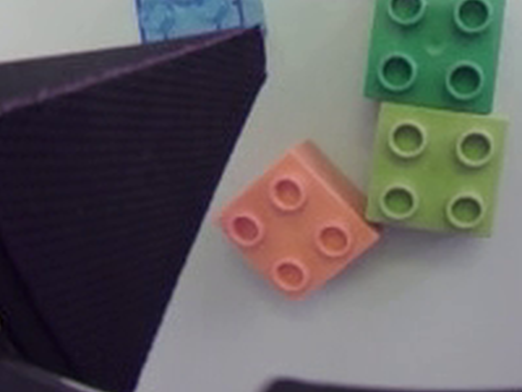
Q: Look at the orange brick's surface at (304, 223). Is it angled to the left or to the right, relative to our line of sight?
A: To the left
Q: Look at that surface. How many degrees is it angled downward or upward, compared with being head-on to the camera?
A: 15° downward
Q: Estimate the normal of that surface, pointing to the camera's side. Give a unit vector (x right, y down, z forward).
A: (-0.31, 0.20, -0.93)
